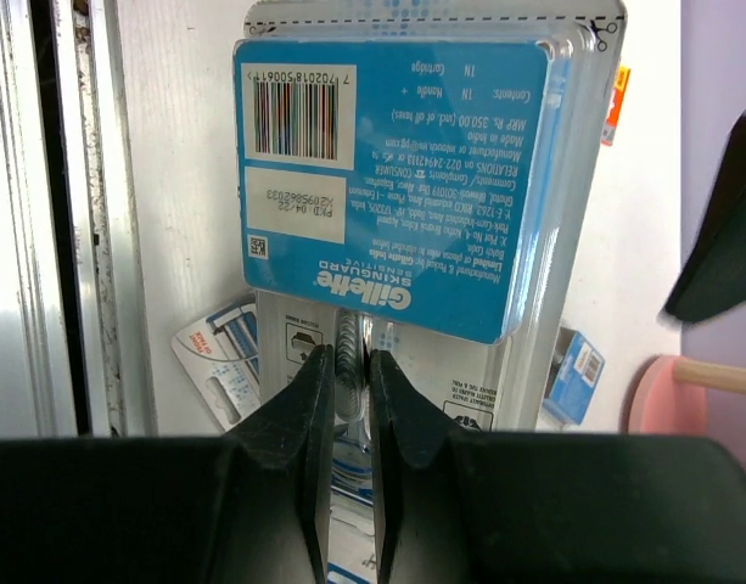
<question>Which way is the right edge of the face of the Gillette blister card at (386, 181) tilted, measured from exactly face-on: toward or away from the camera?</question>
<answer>Toward</answer>
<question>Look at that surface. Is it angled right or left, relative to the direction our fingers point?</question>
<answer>Left</answer>
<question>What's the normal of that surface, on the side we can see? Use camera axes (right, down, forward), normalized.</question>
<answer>[-0.39, 0.32, -0.86]</answer>
